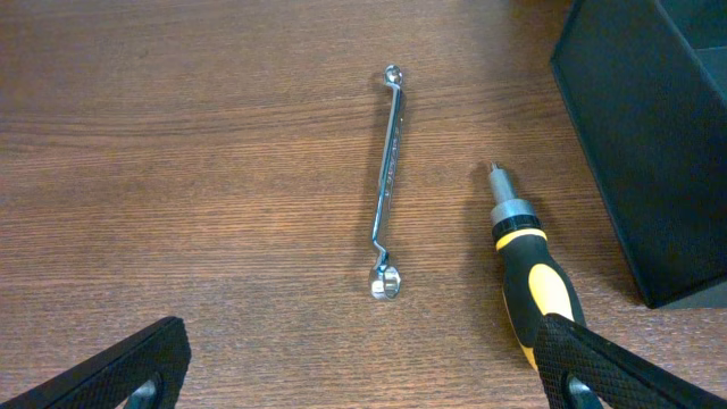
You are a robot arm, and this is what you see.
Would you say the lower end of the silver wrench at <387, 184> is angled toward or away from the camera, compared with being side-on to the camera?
toward the camera
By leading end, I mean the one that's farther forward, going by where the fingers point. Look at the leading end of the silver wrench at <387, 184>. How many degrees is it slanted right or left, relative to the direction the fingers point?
right by 8°
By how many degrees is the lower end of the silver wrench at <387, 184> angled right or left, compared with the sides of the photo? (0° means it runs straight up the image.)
left by 6°
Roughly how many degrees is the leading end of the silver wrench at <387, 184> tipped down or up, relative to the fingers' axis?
up by 36°
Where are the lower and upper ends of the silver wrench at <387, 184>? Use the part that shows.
<374, 299> and <401, 65>
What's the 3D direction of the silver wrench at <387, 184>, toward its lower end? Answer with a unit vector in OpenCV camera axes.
x=-0.13, y=0.88, z=-0.46
